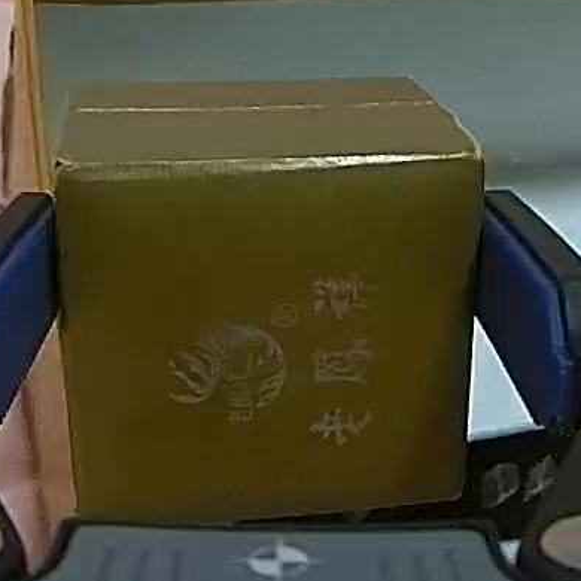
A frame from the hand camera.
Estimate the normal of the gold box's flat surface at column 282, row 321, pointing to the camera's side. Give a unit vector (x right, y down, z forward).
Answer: [0.08, 0.36, -0.93]
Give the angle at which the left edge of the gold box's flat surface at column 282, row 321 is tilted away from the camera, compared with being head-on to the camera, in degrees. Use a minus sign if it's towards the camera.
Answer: -5
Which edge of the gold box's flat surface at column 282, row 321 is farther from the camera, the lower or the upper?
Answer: Lower
